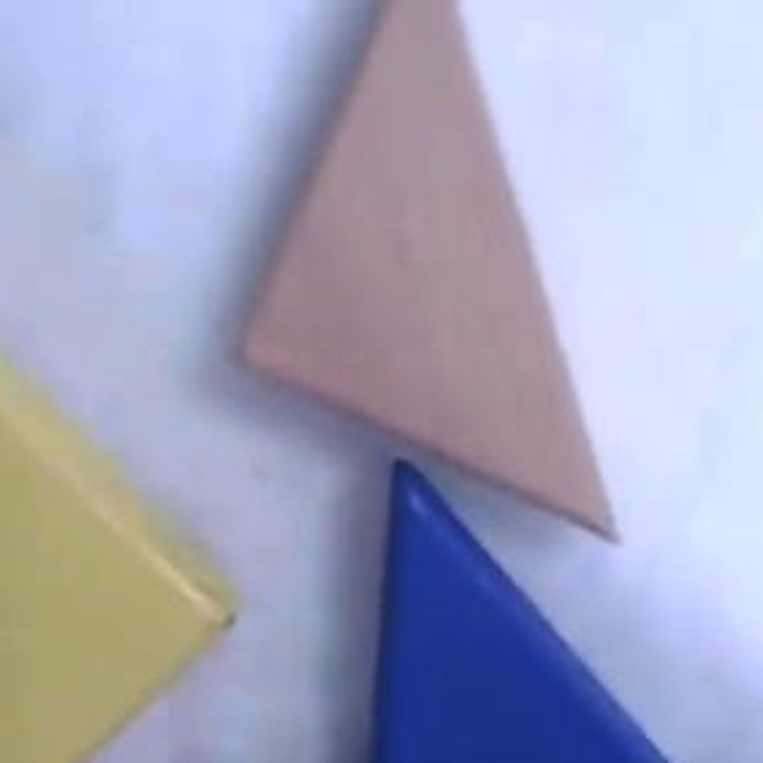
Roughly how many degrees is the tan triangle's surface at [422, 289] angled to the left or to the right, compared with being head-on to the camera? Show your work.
Normal (right, down, forward): [0.00, 0.12, -0.99]
Result: To the right by 2 deg.
